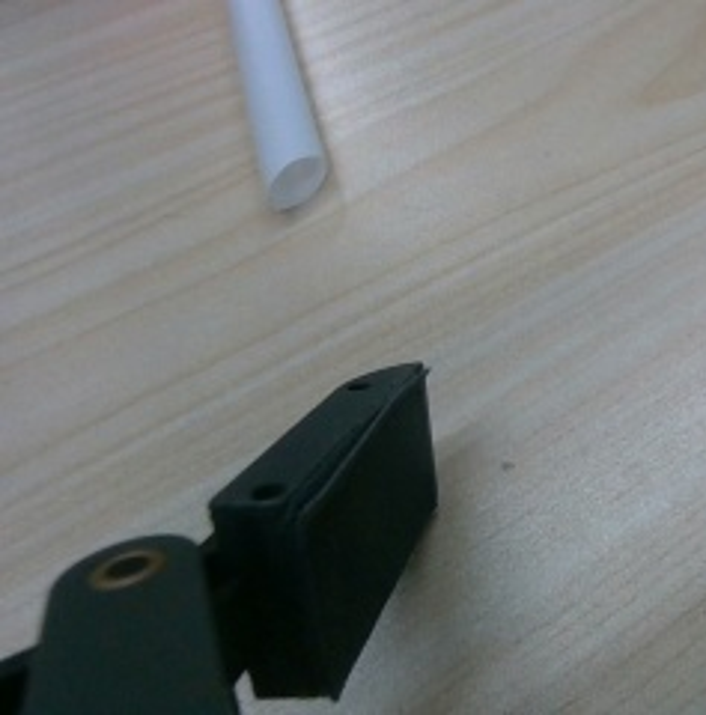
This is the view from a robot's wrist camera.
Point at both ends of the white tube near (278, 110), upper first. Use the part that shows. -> (252, 0) and (301, 208)
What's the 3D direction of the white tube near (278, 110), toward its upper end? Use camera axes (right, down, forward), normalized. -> [-0.19, -0.81, 0.56]
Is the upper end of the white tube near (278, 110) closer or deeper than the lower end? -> deeper
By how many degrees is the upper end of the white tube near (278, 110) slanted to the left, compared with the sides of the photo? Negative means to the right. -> 13
